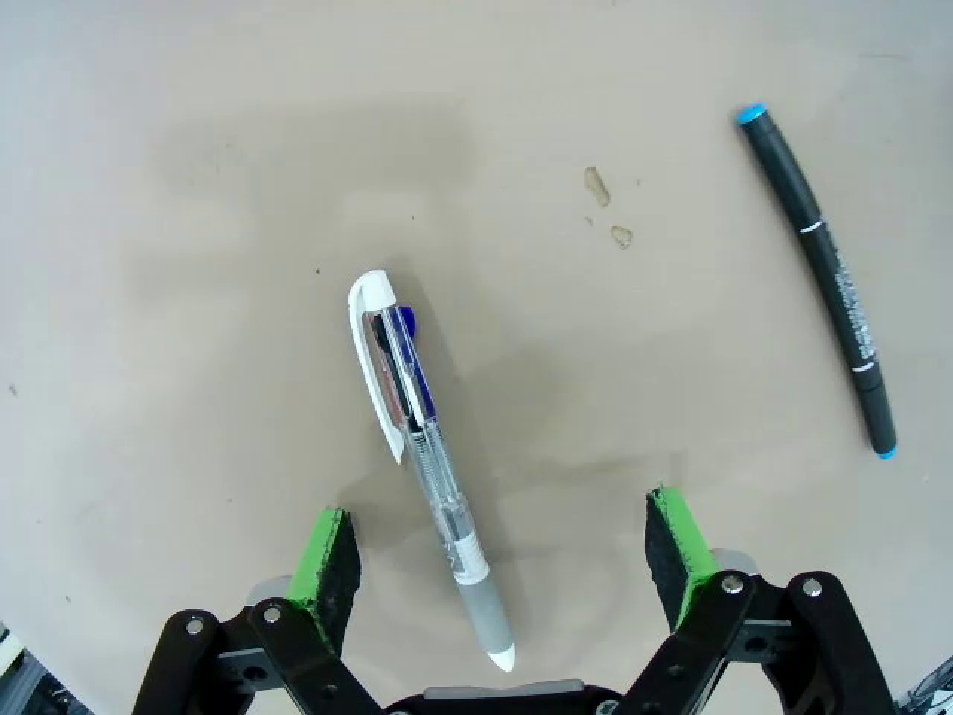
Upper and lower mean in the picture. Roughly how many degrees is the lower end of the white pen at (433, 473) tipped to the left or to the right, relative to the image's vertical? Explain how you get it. Ends: lower (513, 669); upper (360, 275)
Result: 21 degrees to the right
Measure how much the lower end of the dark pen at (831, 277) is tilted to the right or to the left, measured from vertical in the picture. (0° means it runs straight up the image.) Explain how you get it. Ends: lower (888, 458); upper (749, 107)
Result: 22 degrees to the right
